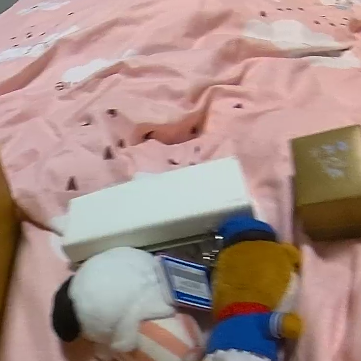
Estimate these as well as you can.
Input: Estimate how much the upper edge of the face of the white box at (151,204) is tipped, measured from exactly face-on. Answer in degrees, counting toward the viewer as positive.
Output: -46
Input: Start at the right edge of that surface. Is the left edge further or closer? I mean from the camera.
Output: further
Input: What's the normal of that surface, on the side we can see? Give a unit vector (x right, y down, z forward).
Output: (-0.29, -0.72, -0.63)
